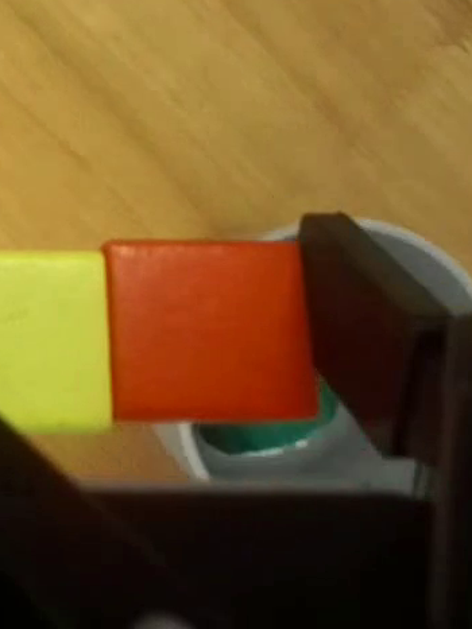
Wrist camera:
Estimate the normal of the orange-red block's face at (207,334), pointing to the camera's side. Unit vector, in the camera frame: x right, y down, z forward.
(0.34, -0.04, -0.94)
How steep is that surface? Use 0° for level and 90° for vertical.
9 degrees
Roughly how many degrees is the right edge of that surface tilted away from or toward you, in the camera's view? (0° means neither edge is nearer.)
away from me by 18 degrees
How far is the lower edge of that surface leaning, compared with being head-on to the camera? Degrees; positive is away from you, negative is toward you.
-1
